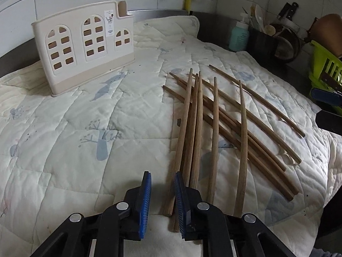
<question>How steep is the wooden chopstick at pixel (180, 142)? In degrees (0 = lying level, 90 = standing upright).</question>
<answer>3°.</answer>
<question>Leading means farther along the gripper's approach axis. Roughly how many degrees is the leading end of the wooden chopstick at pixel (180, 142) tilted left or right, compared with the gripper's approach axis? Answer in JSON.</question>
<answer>{"direction": "right", "degrees": 15}</answer>
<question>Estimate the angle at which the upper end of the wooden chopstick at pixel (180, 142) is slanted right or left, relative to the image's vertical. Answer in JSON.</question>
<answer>{"direction": "right", "degrees": 10}</answer>
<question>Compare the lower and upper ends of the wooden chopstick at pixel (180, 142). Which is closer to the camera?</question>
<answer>The lower end.</answer>
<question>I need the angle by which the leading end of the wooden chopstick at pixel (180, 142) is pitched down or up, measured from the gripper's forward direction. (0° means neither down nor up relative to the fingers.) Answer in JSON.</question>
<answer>{"direction": "up", "degrees": 37}</answer>
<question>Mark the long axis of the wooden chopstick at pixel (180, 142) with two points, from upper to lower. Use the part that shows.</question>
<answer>(192, 68) and (166, 215)</answer>
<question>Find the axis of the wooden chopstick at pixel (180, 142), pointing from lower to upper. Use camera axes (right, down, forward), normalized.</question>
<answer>(0.17, -0.73, 0.66)</answer>
